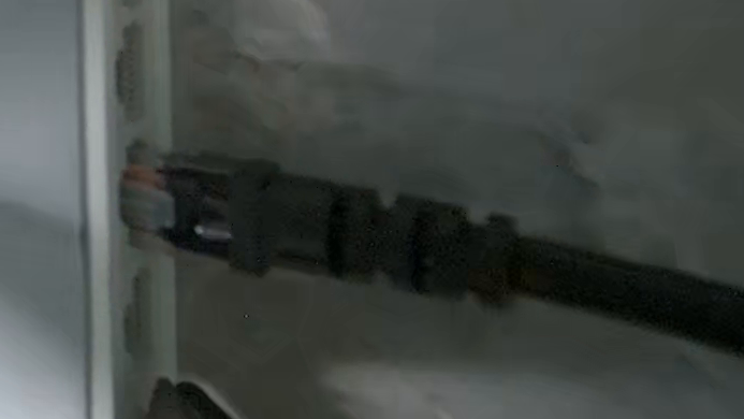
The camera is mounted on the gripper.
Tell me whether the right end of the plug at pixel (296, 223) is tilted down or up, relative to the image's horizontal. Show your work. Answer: Ends: right (517, 271); left (122, 184)
Result: down
